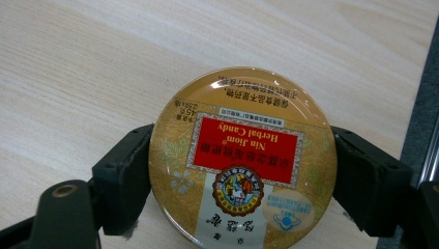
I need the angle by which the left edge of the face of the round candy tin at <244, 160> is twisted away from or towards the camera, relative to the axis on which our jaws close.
towards the camera by 1°
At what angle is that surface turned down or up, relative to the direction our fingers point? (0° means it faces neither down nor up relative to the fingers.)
up by 24°
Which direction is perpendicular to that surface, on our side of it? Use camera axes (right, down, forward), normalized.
(0.03, -0.12, -0.99)
